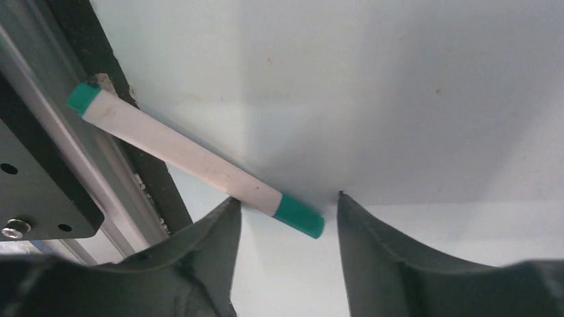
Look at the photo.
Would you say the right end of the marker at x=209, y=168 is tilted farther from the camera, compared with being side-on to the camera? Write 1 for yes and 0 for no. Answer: 1
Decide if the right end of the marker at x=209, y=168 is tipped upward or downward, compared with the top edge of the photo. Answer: down
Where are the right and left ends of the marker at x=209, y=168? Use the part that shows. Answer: x=322, y=230 and x=71, y=93
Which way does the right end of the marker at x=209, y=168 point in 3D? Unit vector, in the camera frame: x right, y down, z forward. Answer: [0.79, 0.50, 0.36]
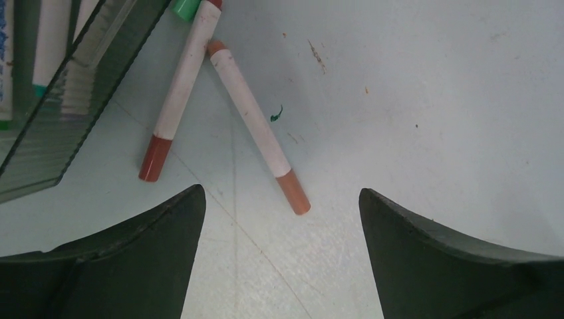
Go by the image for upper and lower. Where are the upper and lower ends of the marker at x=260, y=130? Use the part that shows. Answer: x=212, y=42 and x=305, y=213
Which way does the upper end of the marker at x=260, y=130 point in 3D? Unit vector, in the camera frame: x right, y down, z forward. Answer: [-0.47, -0.87, -0.14]
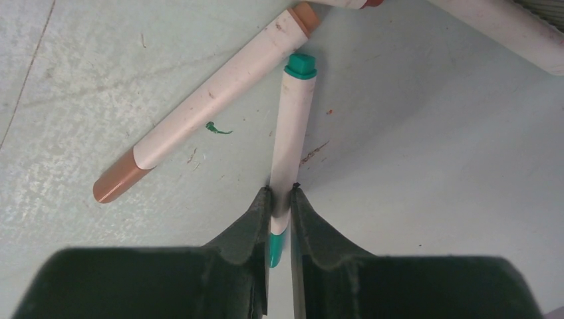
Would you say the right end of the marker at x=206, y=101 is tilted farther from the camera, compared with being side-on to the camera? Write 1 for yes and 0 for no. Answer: 0
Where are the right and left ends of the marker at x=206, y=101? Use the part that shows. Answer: x=313, y=10 and x=94, y=197
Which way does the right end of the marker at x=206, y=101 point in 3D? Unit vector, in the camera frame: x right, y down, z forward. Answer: [0.78, -0.54, -0.31]
